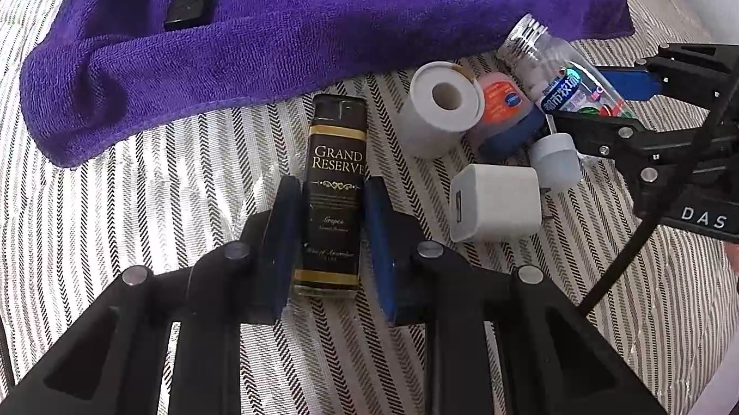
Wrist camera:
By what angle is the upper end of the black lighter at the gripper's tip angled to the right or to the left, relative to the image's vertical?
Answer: right by 6 degrees
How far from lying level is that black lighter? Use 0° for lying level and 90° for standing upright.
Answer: 1 degree
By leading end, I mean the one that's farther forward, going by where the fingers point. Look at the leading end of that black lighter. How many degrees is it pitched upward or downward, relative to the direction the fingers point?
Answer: up by 45 degrees
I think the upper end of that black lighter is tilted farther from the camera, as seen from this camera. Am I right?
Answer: yes
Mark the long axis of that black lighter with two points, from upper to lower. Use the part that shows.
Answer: <344, 94> and <325, 295>
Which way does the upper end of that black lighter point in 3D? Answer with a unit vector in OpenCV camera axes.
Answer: (0.05, -0.97, 0.22)
